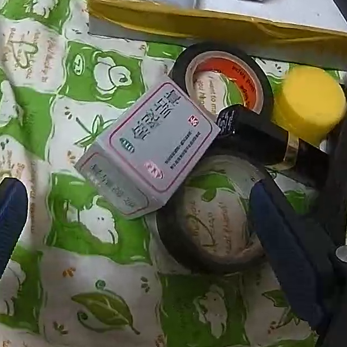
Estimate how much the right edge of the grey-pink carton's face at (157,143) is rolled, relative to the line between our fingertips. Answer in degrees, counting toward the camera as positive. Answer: -22
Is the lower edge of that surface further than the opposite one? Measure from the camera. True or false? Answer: false
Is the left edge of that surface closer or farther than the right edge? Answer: closer
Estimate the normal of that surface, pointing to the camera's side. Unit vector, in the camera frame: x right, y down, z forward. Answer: x=0.48, y=-0.27, z=-0.84
